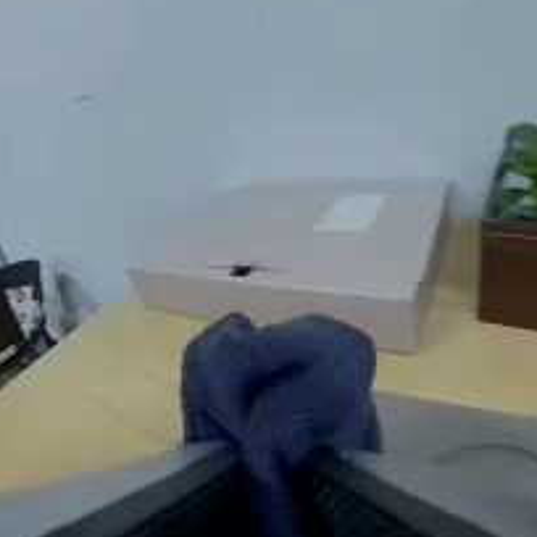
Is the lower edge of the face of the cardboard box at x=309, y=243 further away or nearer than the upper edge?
Nearer.

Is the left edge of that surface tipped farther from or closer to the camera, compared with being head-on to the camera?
Farther from the camera.

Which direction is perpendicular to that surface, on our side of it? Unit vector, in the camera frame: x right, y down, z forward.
[-0.24, -0.83, -0.50]

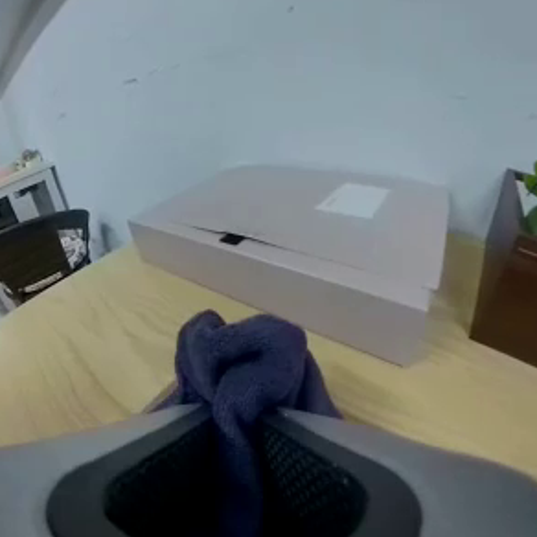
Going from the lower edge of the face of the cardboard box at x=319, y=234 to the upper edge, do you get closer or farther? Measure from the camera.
Farther.

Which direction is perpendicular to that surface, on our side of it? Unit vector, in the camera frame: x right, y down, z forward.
[-0.09, -0.80, -0.59]

